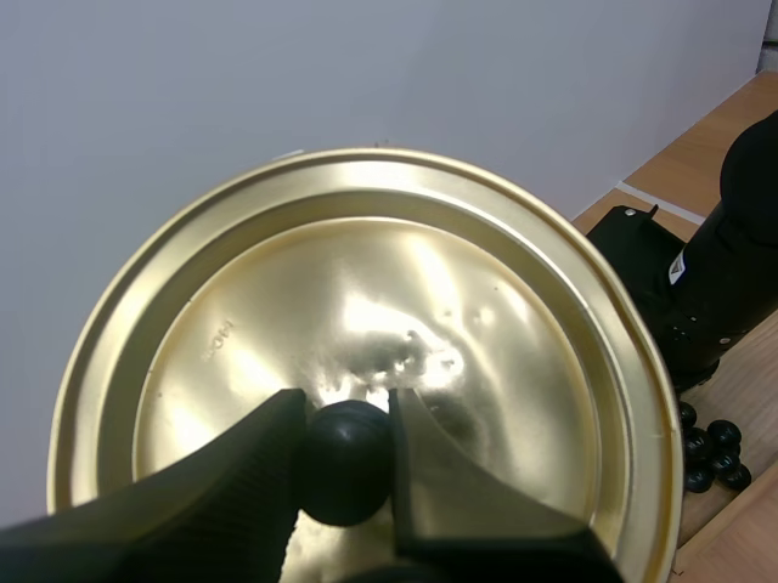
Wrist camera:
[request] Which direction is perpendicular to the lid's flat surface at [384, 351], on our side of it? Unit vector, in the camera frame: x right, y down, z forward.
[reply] x=-0.08, y=-0.15, z=-0.99
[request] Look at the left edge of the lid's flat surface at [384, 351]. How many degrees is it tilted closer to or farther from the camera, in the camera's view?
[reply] farther by 5°
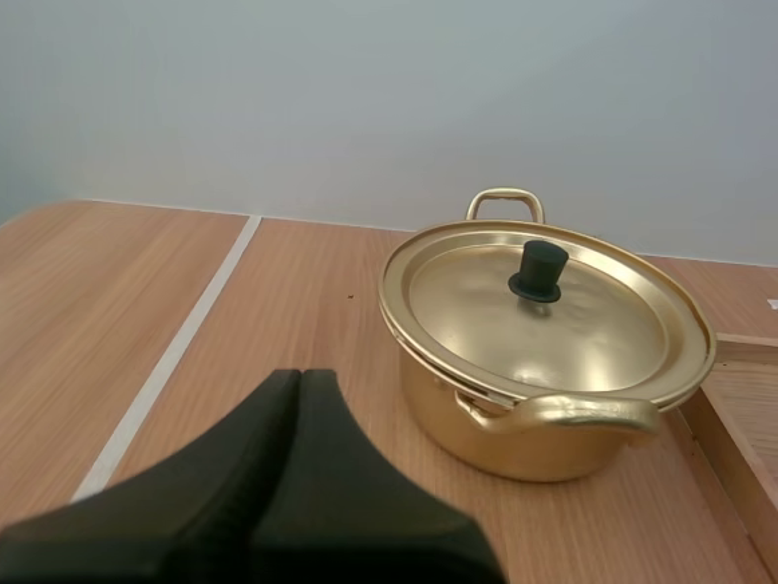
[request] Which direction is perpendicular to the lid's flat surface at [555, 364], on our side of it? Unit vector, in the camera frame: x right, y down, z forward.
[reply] x=0.06, y=-0.84, z=-0.54
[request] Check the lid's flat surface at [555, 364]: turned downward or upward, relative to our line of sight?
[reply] up
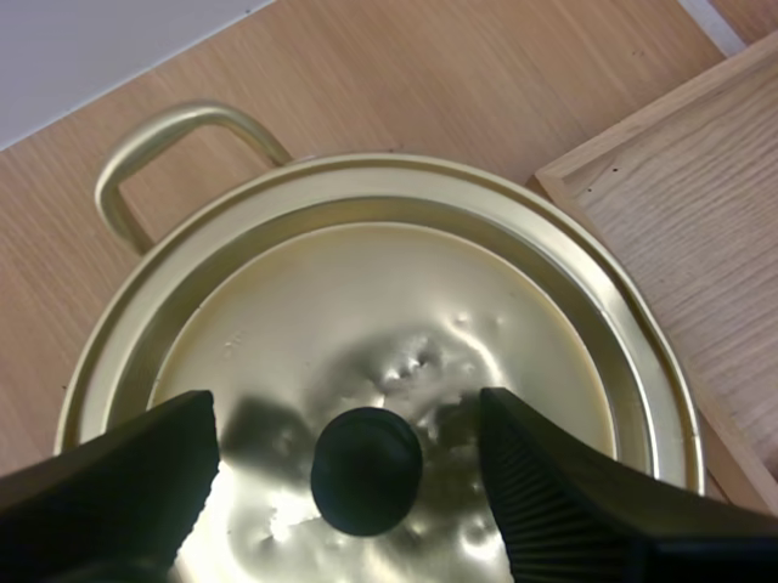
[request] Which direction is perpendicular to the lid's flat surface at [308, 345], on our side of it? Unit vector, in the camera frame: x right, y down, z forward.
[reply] x=-0.04, y=-0.26, z=-0.96
